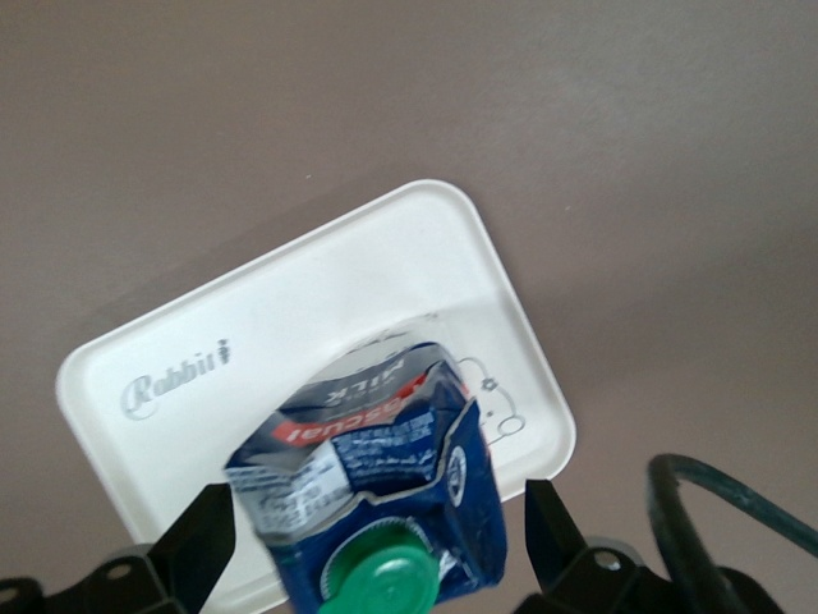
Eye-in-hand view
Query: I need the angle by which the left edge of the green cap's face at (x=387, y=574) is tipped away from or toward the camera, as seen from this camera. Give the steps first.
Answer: Normal (right, down, forward): x=0.15, y=0.22, z=-0.96
Result: 9° toward the camera.
